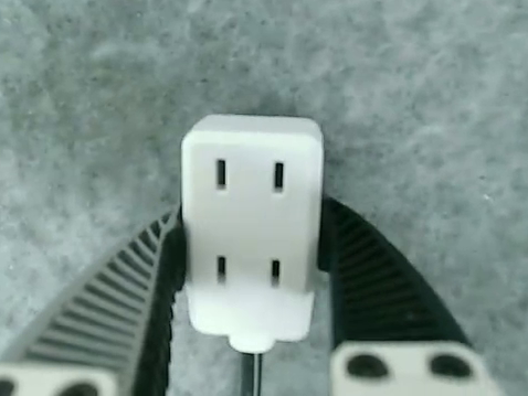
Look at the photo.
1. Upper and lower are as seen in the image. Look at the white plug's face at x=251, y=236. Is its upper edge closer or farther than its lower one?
Closer
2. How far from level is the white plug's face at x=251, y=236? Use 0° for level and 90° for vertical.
5°
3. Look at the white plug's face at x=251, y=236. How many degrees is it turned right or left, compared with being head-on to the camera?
9° left
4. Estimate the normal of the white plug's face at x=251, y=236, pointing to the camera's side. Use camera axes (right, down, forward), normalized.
[-0.11, 0.41, -0.90]
